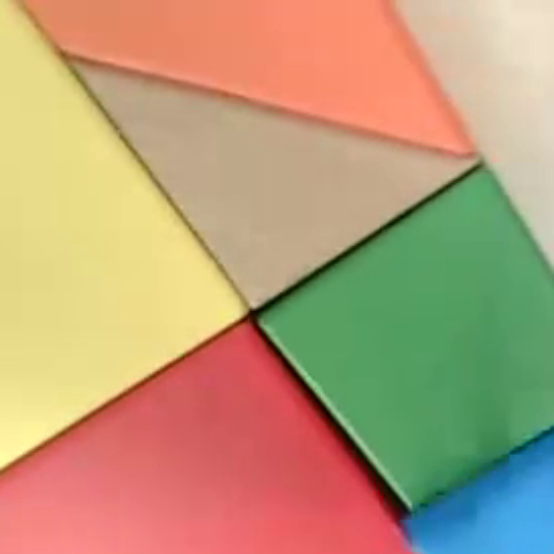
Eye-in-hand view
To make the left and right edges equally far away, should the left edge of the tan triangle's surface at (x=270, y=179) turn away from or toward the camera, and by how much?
Turn it 9° toward the camera
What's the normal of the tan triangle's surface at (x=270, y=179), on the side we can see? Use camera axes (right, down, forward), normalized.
(-0.16, 0.22, -0.96)
